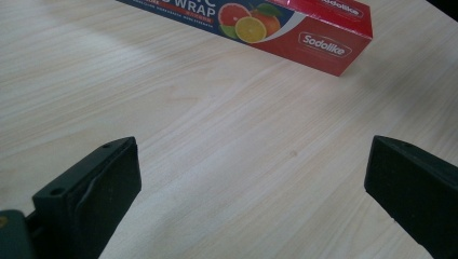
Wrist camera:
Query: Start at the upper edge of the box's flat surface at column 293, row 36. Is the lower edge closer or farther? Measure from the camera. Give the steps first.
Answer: Normal (right, down, forward): x=-0.24, y=0.77, z=-0.59
Result: farther
